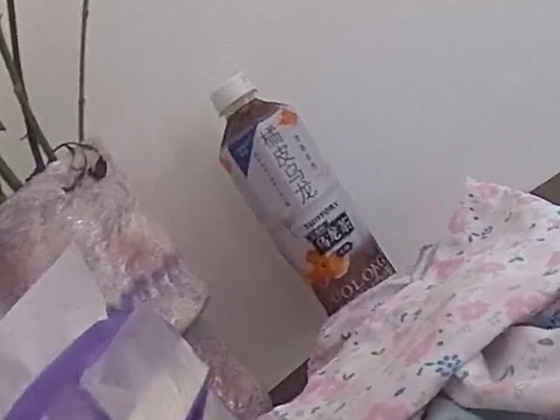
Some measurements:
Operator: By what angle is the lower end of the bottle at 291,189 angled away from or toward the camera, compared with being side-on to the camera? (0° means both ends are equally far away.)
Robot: 1° away.
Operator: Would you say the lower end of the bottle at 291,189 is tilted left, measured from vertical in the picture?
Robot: Nope.
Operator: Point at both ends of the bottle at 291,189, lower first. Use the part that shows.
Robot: 361,297 and 226,81
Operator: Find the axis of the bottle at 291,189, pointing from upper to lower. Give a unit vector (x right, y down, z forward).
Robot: x=0.57, y=0.82, z=0.03
